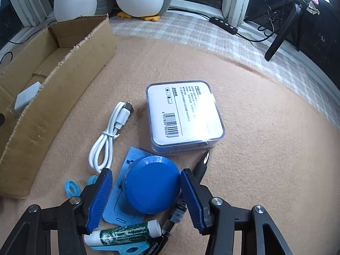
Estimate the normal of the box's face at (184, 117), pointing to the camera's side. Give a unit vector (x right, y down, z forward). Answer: (0.07, -0.41, -0.91)
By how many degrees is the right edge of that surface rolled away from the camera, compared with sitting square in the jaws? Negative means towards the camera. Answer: -5
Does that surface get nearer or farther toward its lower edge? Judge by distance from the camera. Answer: nearer
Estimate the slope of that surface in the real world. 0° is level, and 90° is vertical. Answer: 1 degree
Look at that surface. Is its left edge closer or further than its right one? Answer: closer
